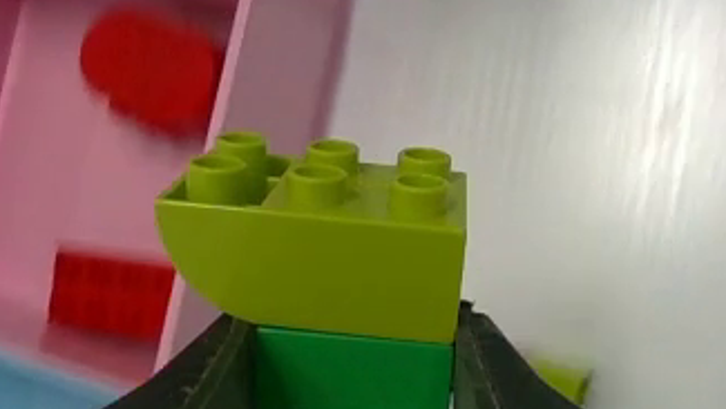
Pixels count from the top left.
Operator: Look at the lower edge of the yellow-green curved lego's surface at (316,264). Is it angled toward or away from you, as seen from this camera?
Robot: away
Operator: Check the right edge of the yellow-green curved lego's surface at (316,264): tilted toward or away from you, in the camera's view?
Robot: toward
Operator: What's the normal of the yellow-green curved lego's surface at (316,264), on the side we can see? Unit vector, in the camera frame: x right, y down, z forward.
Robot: x=-0.14, y=0.44, z=-0.89
